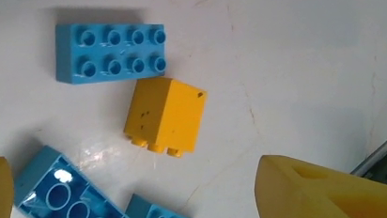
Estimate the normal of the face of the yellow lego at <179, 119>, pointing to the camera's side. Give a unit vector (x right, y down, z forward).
(0.70, 0.14, -0.70)
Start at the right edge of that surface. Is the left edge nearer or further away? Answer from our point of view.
nearer
